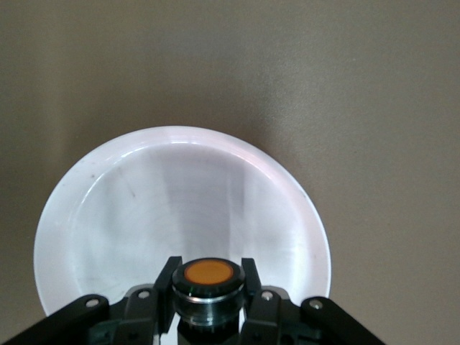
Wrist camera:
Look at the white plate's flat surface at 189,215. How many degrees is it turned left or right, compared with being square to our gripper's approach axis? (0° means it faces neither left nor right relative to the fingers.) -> 4 deg left.
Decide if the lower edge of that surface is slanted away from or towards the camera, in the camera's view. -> Away from the camera.
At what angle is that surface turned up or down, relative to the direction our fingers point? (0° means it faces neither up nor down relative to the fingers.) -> 6 deg down.
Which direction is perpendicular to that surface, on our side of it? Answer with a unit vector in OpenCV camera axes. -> (-0.06, 0.21, -0.98)
